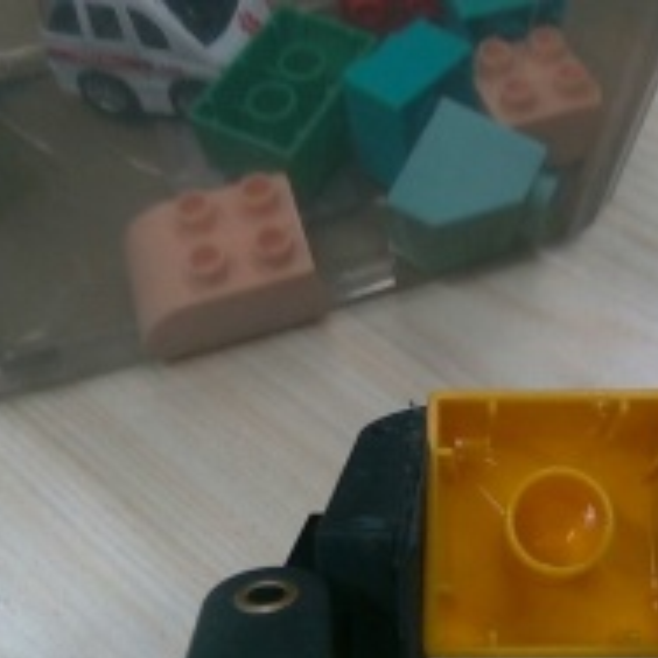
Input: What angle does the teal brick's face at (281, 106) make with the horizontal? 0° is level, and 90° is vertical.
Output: 84°
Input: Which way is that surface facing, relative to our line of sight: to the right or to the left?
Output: right
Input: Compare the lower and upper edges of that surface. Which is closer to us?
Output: upper
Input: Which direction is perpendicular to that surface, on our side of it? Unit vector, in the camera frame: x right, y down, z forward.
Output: [0.26, 0.86, -0.43]
